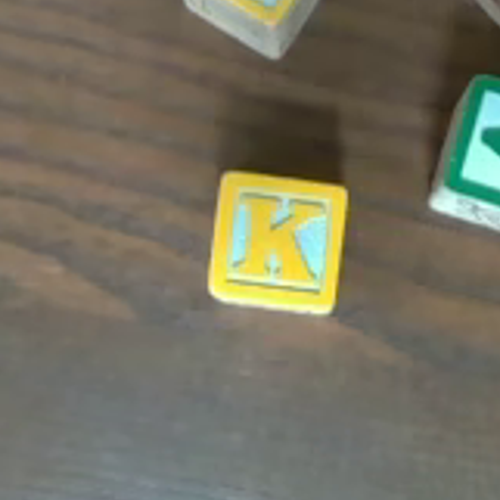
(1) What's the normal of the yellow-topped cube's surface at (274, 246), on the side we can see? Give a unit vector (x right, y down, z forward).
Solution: [-0.07, -0.08, -0.99]
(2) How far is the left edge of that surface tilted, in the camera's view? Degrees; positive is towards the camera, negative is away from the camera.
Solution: -3
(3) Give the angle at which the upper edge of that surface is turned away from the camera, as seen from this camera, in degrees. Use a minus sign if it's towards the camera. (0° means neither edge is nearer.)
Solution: 5
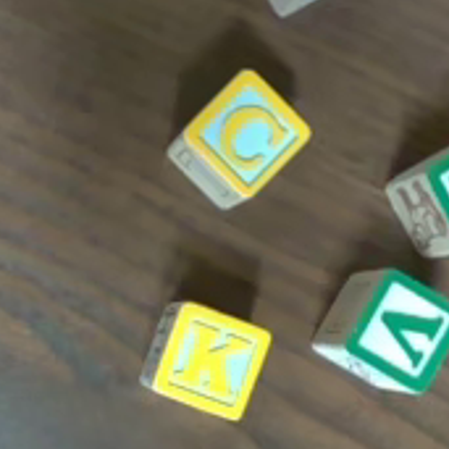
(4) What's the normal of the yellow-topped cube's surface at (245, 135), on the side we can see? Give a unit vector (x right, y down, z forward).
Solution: [0.22, -0.08, -0.97]
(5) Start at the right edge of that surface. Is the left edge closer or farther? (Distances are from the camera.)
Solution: closer
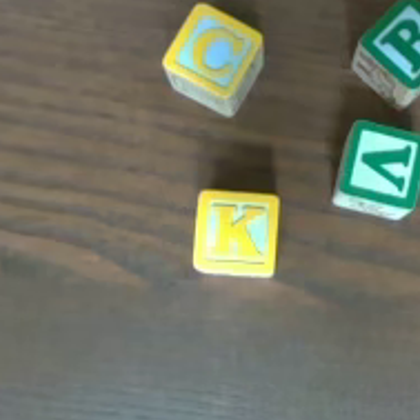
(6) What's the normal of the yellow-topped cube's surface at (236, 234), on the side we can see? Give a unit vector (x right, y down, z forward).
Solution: [-0.09, -0.11, -0.99]
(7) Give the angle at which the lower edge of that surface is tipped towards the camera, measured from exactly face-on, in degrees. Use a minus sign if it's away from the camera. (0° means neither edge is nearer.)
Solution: 5
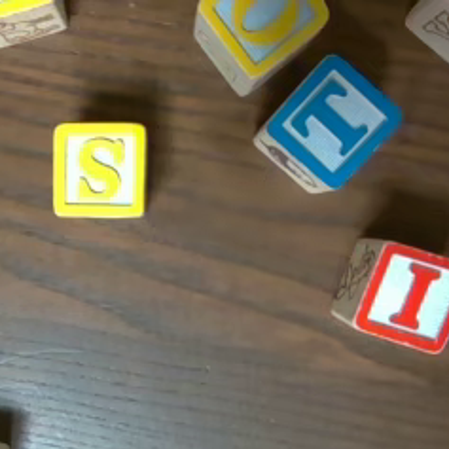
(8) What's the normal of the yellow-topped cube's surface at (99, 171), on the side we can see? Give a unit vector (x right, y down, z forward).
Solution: [0.09, 0.00, -1.00]
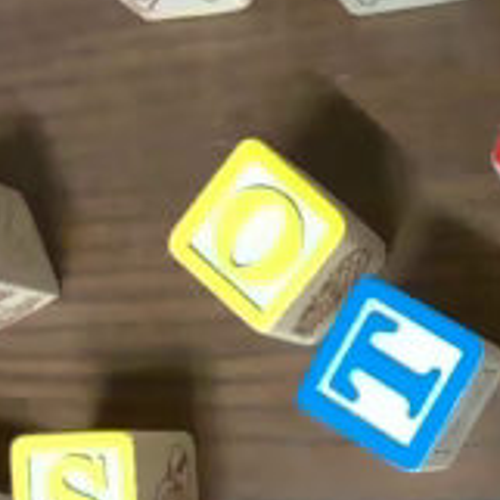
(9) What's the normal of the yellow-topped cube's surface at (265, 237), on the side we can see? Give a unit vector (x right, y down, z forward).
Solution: [-0.39, -0.17, -0.90]
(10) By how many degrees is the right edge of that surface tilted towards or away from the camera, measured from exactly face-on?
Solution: towards the camera by 23°
